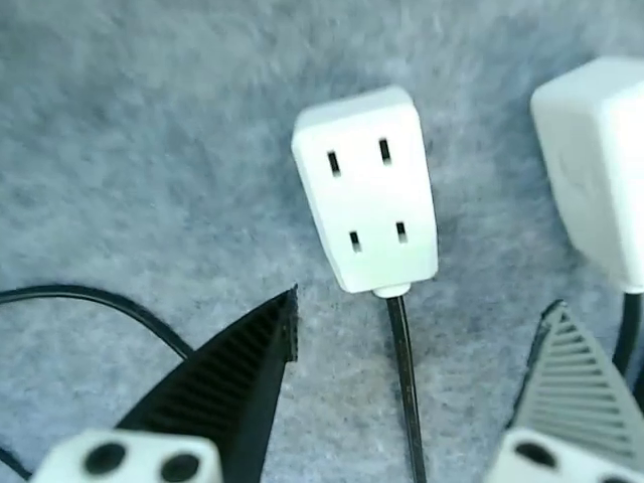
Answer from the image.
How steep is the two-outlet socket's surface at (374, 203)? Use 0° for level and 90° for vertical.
3 degrees
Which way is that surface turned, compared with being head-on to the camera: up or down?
down
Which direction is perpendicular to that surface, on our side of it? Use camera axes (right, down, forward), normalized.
[-0.03, 0.53, -0.85]
